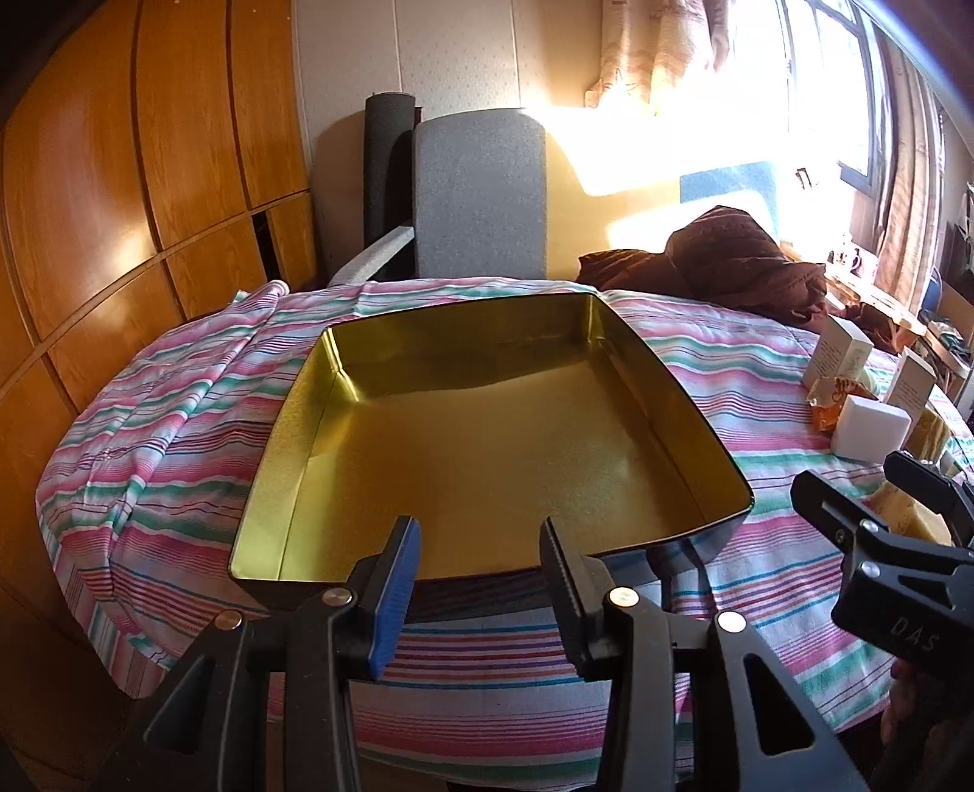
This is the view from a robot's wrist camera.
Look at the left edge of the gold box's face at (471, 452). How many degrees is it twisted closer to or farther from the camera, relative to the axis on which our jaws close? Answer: Farther by 5°.
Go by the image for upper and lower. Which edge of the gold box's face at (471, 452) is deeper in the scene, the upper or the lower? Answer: Upper.
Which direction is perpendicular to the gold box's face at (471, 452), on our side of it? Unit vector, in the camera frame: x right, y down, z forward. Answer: (-0.06, -0.79, -0.61)
